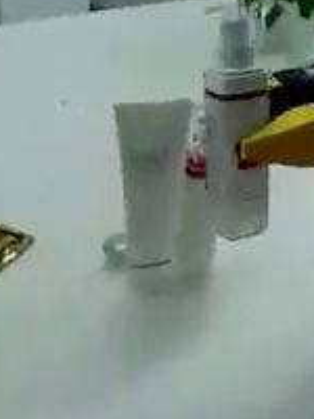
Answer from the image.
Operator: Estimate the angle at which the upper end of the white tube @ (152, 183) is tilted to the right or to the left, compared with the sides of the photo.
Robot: 0 degrees
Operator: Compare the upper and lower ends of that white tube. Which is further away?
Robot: the lower end
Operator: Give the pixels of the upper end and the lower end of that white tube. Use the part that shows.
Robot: (152, 98) and (151, 267)
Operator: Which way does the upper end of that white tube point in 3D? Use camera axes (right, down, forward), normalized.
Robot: [0.01, -0.80, -0.60]
